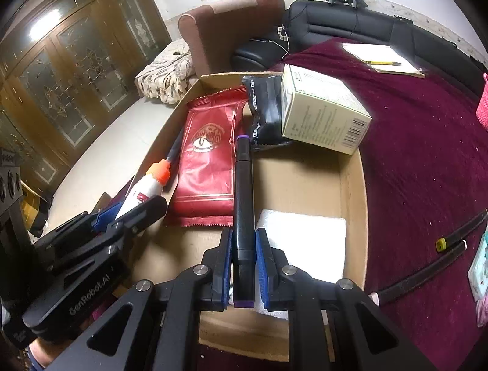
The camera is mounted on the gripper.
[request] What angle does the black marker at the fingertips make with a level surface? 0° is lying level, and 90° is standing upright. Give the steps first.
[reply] Ends: upper (242, 135); lower (245, 307)
Axis, lower to upper (right, down, forward): (-0.01, -0.82, 0.57)
Up: (-0.16, -0.50, -0.85)
Result: 4°
